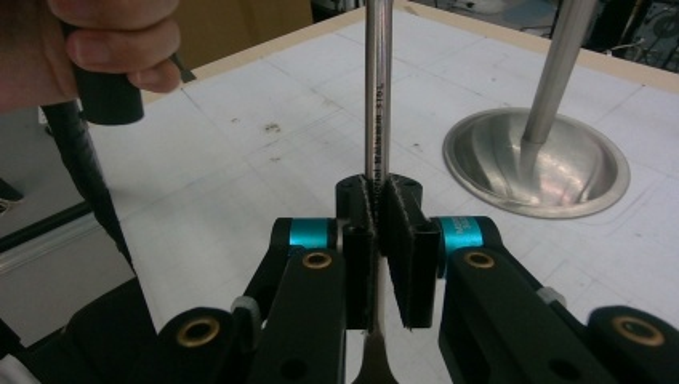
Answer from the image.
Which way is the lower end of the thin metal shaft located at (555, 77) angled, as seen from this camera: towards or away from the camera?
Away.
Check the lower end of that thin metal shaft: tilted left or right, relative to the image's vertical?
Left.
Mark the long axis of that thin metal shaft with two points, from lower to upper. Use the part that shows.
(533, 143) and (581, 0)
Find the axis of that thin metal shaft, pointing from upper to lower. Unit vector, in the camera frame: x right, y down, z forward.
x=0.12, y=0.71, z=0.70
